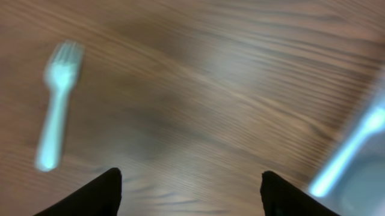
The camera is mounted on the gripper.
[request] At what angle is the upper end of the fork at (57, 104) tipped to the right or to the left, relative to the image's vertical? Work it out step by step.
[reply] Ends: upper (67, 40); lower (46, 171)
Result: 9 degrees to the right
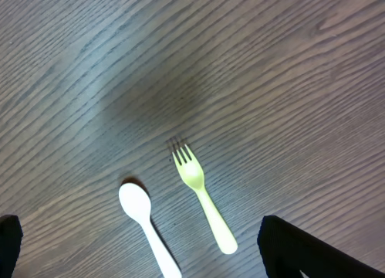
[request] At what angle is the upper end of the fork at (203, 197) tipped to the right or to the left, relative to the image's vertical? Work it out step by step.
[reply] Ends: upper (178, 147); lower (231, 253)
Result: 27 degrees to the left
